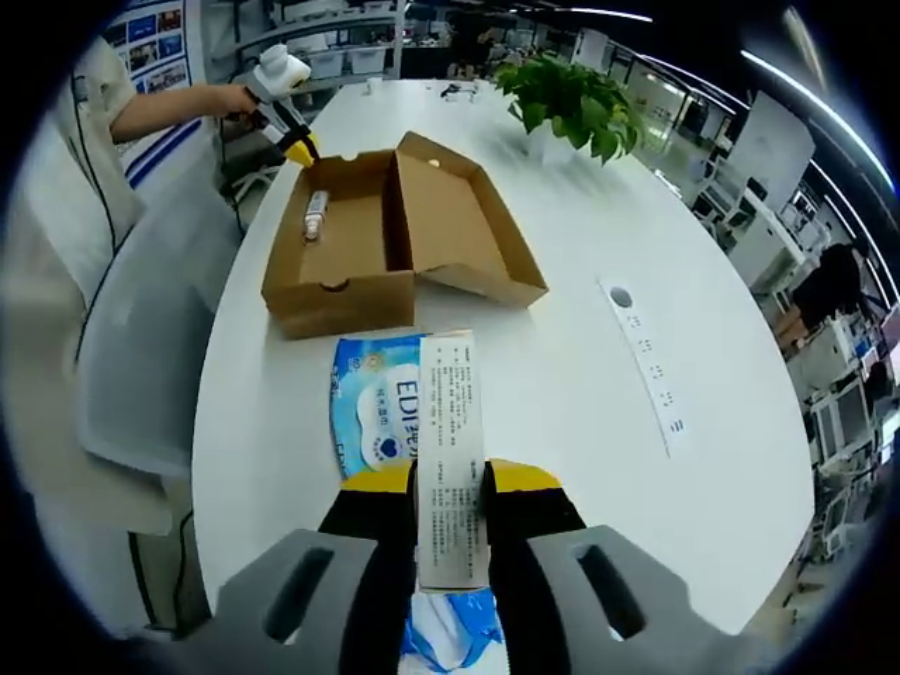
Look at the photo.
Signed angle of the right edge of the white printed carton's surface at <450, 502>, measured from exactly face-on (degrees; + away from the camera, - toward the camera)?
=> -3
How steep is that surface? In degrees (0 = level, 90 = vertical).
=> 9°.
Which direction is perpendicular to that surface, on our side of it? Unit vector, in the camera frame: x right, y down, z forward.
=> x=-0.06, y=-0.56, z=-0.83
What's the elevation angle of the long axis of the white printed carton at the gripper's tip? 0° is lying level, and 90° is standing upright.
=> 2°.
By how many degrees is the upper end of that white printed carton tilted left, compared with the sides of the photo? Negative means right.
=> 1
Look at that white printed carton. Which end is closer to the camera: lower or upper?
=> Lower.
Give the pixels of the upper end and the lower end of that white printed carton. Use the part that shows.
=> <448, 330> and <454, 592>
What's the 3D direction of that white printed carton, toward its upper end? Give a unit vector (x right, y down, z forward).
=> x=-0.02, y=-0.84, z=0.54
